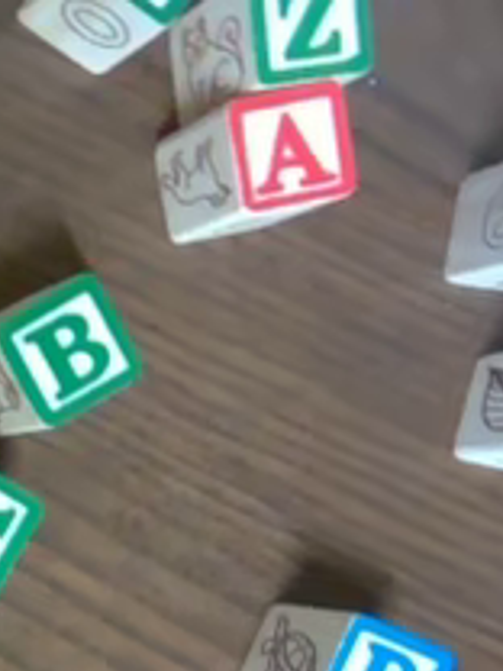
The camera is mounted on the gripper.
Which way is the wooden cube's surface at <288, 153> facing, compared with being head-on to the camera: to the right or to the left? to the right
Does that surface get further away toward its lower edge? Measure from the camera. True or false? false
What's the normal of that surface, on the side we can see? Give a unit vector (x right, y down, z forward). x=0.57, y=-0.11, z=-0.81
